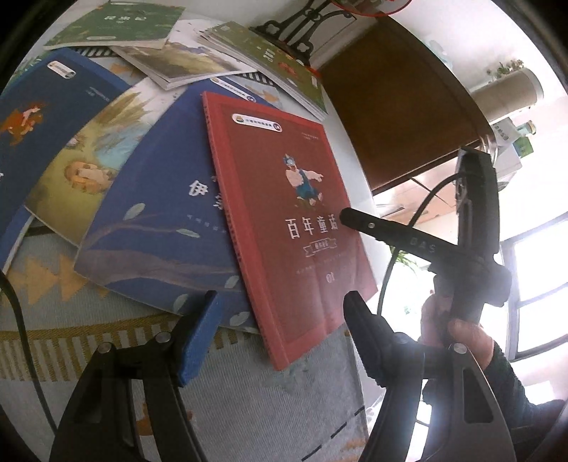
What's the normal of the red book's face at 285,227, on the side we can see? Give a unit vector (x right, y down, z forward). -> (0.63, -0.28, -0.73)
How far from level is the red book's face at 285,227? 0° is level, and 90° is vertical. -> 1 deg
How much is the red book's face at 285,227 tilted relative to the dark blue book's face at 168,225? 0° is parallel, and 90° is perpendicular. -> 2 deg
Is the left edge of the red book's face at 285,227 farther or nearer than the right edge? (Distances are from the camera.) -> nearer
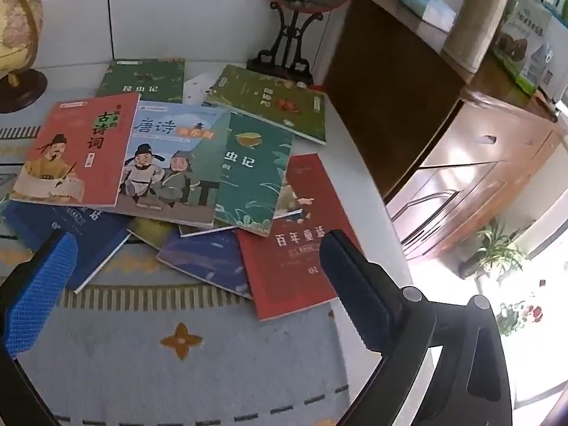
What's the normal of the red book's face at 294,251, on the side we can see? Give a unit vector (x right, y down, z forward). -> (0.30, -0.48, -0.82)
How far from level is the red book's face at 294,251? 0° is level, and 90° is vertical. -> 1 deg
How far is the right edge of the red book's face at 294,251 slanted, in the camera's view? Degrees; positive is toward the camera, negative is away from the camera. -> -21
